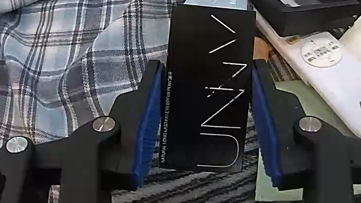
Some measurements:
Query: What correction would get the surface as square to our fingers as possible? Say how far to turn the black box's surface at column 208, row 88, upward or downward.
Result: turn it down by 35 degrees
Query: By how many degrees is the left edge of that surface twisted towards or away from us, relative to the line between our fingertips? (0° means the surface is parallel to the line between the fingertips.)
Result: towards by 1 degree
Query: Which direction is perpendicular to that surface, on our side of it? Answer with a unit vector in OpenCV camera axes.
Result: [-0.05, 0.03, -1.00]
